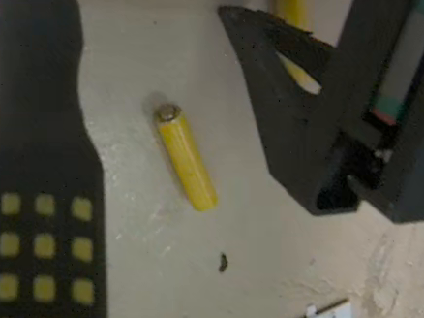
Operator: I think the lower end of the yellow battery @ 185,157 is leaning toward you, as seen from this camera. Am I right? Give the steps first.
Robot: Ends: lower 207,211; upper 163,105
Axis, upper to lower (right, down, forward): x=0.29, y=0.73, z=0.62
Result: Nope
